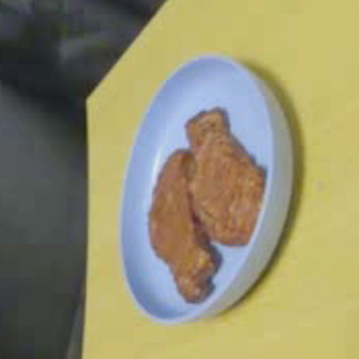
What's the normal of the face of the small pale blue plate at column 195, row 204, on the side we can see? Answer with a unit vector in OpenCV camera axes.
[-0.82, -0.29, -0.48]
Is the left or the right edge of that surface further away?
left
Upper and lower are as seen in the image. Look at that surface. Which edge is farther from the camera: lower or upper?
upper
